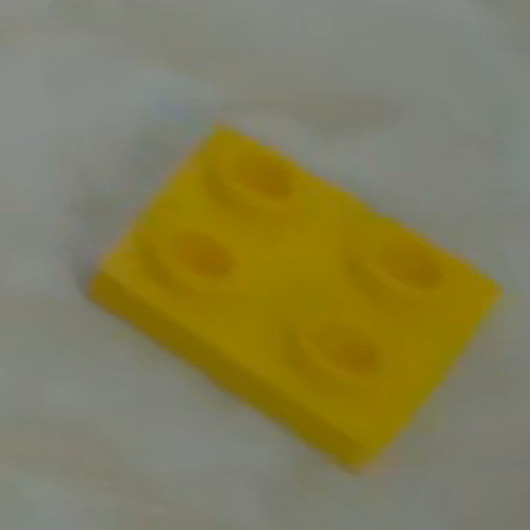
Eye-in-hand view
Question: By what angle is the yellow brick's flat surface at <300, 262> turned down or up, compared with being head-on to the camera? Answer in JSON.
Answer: {"direction": "up", "degrees": 22}

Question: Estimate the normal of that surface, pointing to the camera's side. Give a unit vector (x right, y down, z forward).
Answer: (0.17, -0.36, -0.92)

